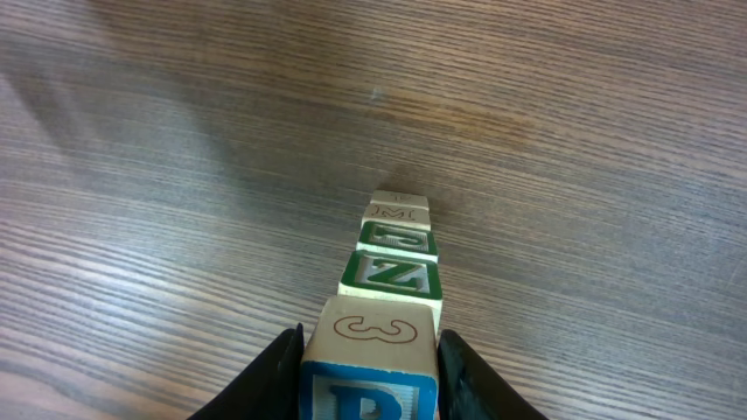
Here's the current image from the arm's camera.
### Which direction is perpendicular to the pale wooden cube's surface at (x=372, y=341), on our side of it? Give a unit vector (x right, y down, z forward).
x=0.05, y=-0.96, z=-0.28

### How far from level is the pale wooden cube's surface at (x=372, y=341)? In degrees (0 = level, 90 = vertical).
88°

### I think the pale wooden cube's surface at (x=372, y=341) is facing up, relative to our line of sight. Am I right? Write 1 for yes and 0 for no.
1

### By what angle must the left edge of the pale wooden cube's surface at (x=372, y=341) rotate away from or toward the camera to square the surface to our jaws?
turn it 3° away from the camera

